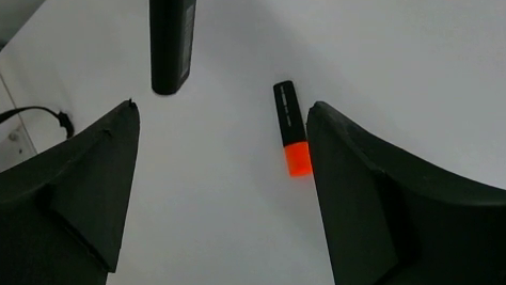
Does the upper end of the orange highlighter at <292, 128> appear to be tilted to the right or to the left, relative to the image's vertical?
Left
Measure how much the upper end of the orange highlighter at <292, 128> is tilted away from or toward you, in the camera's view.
15 degrees away
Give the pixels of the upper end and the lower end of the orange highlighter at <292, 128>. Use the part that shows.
<282, 82> and <302, 176>
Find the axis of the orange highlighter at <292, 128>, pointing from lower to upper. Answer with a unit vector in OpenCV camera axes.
(-0.16, -0.96, 0.25)
